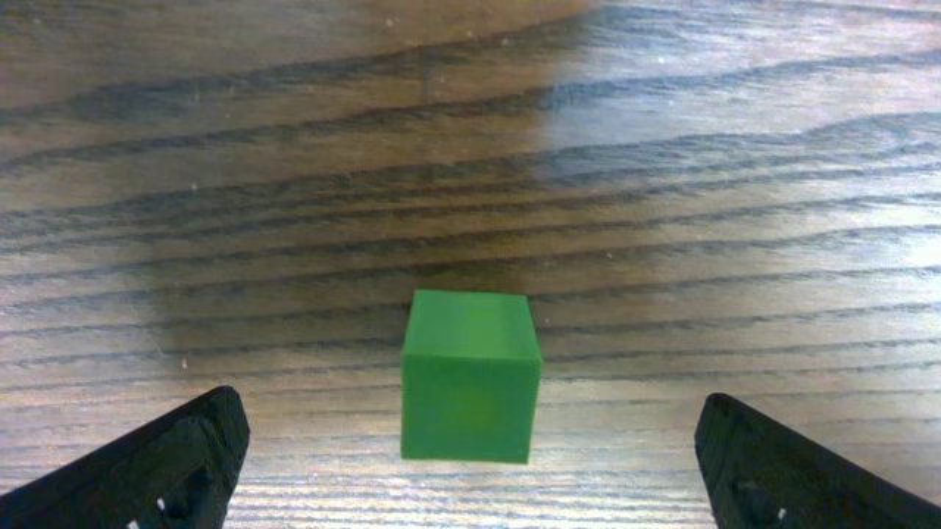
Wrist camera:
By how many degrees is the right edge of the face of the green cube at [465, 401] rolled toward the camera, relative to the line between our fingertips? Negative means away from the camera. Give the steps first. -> Normal (right, down, forward): x=0.01, y=0.31, z=-0.95
Line between the fingertips: x=1.00, y=0.02, z=0.00
Result: -1
